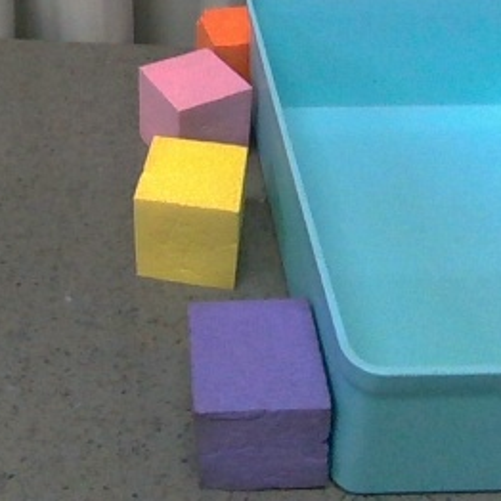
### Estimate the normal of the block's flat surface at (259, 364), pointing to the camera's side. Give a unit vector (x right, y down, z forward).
x=0.08, y=-0.68, z=-0.73

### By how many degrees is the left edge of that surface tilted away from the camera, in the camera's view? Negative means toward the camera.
-6

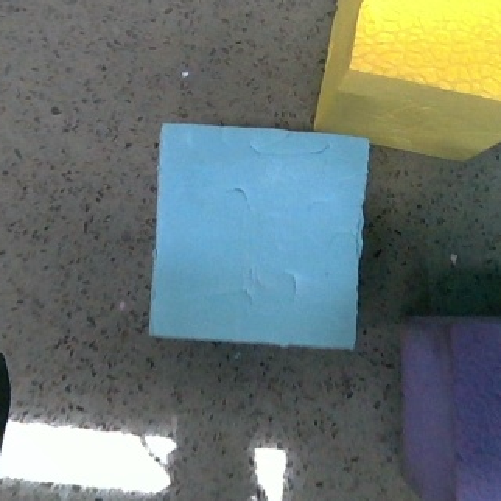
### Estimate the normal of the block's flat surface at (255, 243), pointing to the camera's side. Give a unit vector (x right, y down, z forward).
x=0.07, y=-0.02, z=-1.00

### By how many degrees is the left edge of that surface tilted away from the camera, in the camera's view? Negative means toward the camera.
-5

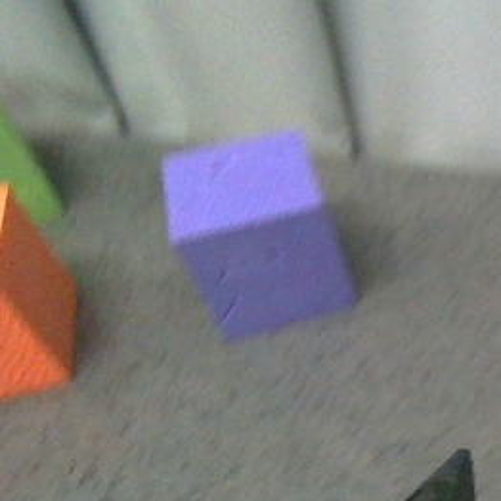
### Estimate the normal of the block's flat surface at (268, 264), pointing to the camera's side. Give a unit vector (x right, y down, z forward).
x=0.12, y=0.62, z=-0.77

